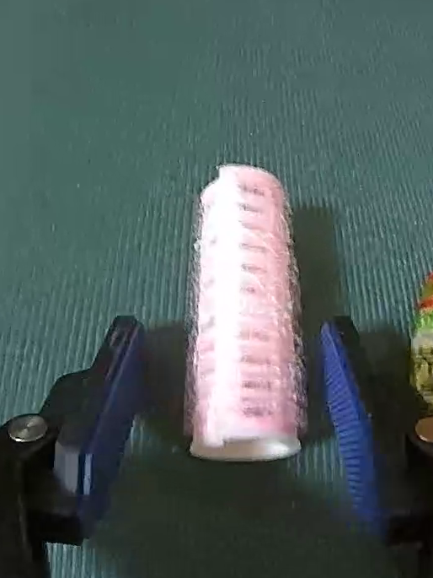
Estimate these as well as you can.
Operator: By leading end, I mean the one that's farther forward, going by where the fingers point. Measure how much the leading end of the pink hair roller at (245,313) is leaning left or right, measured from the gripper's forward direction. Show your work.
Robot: Ends: upper (246,164); lower (244,461)
Axis, lower to upper (right, down, forward): x=0.04, y=-0.86, z=0.51
Fingers: x=0.02, y=-0.43, z=0.90
Result: Right by 2°.
